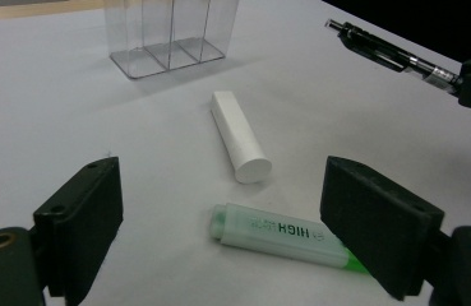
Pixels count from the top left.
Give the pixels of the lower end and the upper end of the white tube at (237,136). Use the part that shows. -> (257,181) and (218,90)
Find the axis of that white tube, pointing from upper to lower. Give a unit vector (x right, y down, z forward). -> x=0.28, y=0.71, z=-0.65
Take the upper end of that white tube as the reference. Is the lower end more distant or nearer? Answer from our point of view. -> Nearer
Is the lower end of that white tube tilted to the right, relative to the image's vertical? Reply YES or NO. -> YES
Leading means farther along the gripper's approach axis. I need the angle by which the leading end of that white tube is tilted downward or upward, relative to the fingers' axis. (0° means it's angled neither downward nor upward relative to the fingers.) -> Upward by 29 degrees
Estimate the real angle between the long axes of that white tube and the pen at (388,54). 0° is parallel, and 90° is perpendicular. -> 56 degrees
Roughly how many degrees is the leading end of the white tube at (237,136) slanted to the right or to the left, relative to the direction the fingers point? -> To the left by 13 degrees
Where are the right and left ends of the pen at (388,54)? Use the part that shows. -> (463,90) and (325,24)
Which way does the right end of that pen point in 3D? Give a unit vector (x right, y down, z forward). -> x=0.88, y=0.48, z=0.02
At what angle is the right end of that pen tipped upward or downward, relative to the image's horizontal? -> Downward by 25 degrees
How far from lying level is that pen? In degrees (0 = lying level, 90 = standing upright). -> 9 degrees
